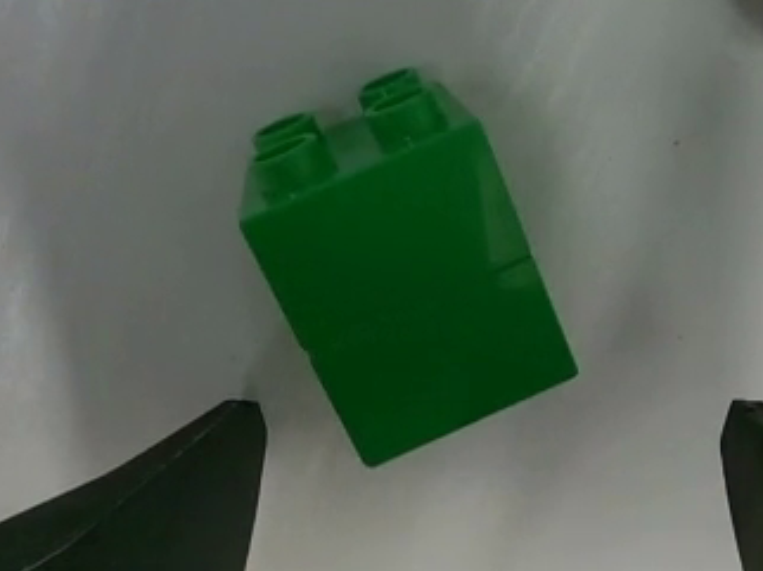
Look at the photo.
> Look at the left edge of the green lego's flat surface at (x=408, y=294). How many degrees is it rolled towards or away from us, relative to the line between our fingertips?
11 degrees towards us
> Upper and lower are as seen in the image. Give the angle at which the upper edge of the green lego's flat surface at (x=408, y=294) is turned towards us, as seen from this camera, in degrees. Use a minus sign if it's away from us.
19
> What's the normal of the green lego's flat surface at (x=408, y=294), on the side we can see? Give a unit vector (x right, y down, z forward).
(0.08, 0.32, -0.94)
